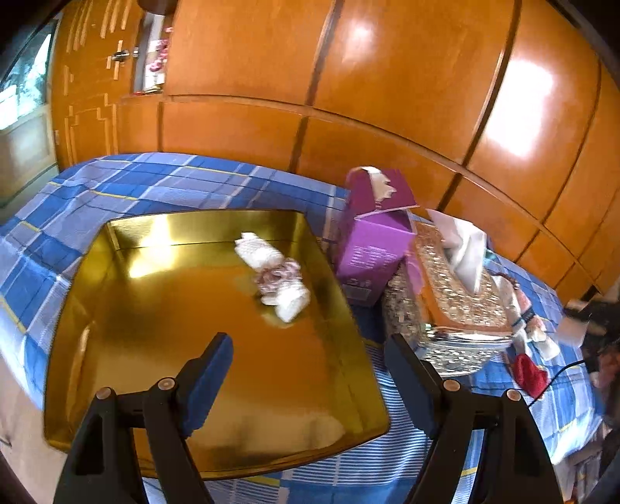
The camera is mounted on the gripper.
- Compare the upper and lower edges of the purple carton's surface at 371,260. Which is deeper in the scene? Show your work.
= Normal (right, down, forward): [-0.08, 0.64, -0.77]
Result: The lower edge
